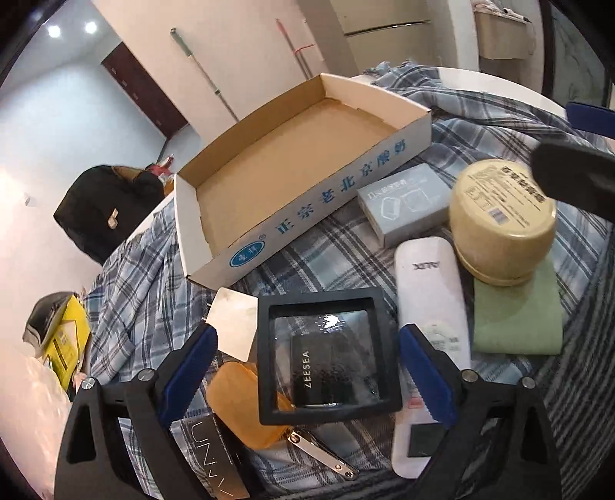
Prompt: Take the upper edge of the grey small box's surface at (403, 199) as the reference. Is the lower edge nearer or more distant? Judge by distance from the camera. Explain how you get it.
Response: Normal (right, down, forward): [-0.34, -0.48, -0.81]
Result: Nearer

